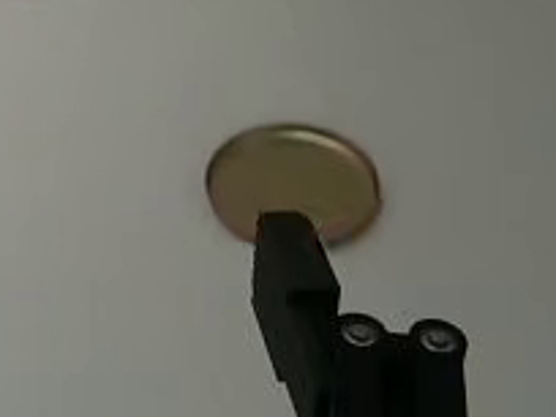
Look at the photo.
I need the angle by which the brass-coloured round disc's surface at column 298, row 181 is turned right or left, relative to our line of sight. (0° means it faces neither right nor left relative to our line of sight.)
2 deg right
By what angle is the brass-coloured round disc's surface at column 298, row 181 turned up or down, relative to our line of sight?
43 deg up
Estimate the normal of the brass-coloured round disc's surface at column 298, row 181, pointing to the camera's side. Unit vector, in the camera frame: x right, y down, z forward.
[0.01, -0.67, -0.75]
